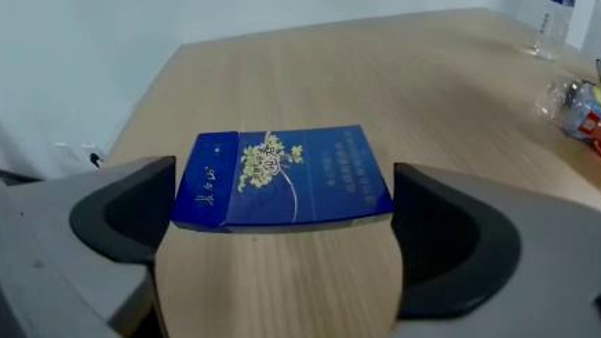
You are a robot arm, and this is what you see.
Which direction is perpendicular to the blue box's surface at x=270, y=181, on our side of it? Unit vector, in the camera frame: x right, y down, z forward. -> [0.00, -0.56, -0.83]
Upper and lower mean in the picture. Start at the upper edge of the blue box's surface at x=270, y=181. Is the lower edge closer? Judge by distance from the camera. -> yep
